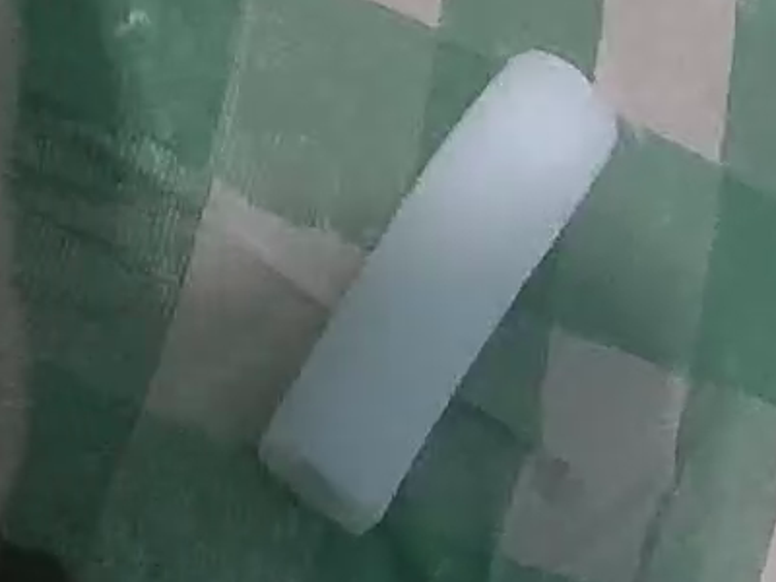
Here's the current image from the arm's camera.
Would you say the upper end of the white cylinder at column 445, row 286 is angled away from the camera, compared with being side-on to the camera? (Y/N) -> Y
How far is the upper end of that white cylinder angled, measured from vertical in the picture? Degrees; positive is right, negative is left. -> 34
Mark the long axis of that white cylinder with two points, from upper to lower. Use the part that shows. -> column 579, row 68 and column 293, row 493
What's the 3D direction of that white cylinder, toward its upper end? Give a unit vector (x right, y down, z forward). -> (0.57, -0.77, 0.30)
